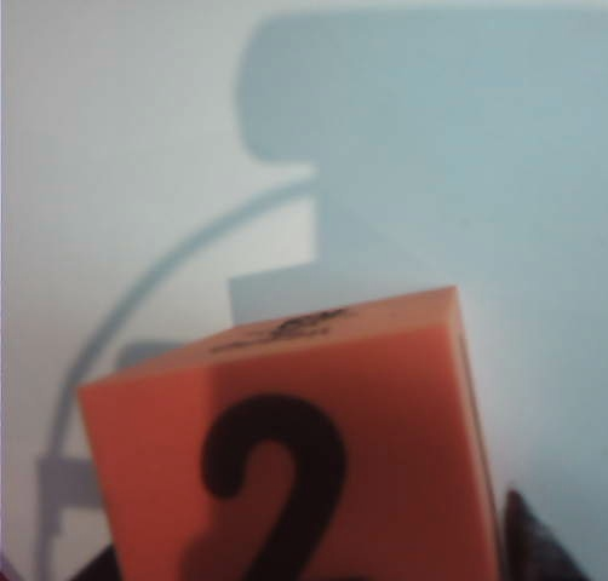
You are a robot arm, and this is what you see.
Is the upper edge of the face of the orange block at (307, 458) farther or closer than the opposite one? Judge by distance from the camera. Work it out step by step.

Normal (right, down, forward): (-0.24, 0.11, -0.96)
Result: closer

